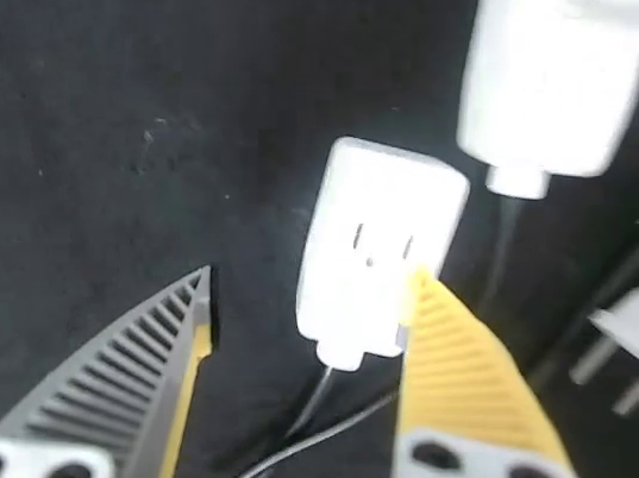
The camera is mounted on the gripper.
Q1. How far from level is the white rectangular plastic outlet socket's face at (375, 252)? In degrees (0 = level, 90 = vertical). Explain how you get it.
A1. Normal (right, down, forward): [0.05, 0.35, -0.94]
Up: [0.08, 0.37, -0.93]
Result: 2°.

